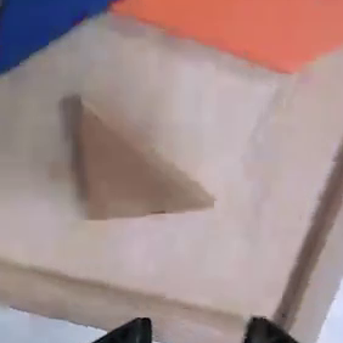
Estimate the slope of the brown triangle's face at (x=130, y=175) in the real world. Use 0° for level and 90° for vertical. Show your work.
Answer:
Normal (right, down, forward): [-0.02, 0.22, -0.98]
Up: [-0.01, 0.22, -0.98]
Result: 0°
